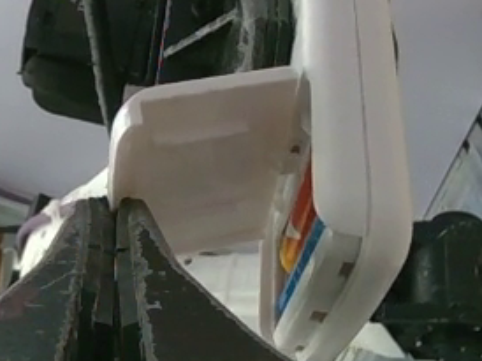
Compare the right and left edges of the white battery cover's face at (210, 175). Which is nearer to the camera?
left
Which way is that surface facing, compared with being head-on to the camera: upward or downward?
down
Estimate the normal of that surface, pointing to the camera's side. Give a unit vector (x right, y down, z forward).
[0.20, 0.67, -0.71]
